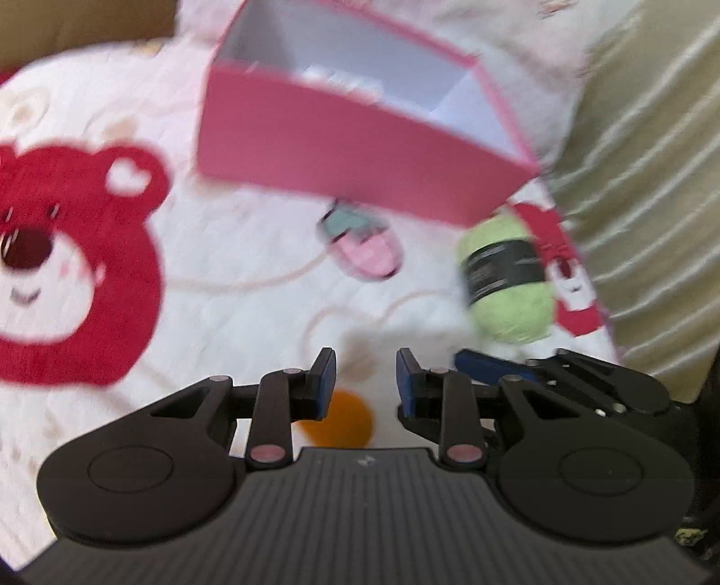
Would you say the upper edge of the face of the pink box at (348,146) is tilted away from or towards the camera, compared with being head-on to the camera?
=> towards
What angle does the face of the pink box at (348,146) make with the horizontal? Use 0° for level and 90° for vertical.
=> 89°
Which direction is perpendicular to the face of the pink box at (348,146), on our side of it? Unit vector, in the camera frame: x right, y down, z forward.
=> x=0.08, y=0.93, z=-0.35
